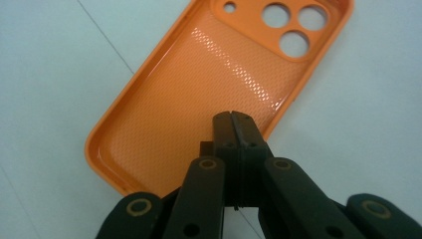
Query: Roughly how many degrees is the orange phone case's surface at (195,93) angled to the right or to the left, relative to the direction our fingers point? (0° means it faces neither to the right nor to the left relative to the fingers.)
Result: 4 degrees left.
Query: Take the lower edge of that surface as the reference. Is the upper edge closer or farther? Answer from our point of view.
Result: Farther.
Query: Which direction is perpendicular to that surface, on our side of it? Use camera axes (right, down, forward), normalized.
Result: (-0.06, -0.16, -0.99)
